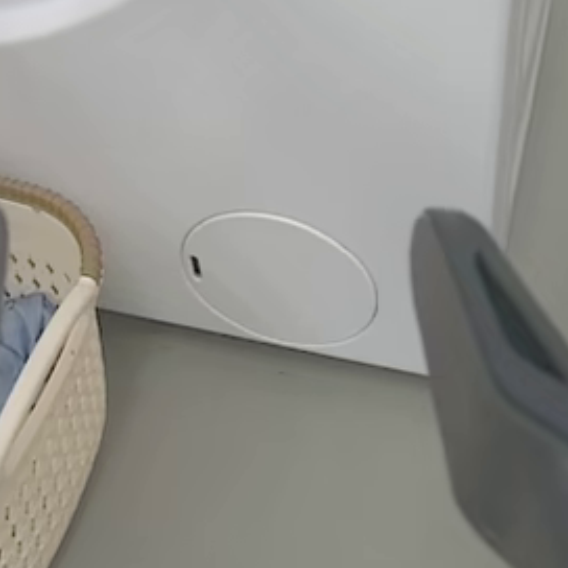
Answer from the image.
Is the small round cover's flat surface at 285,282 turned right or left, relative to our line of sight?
left

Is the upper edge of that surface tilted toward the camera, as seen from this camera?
yes

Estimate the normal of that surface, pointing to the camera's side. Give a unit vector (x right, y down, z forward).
x=-0.29, y=0.74, z=-0.61

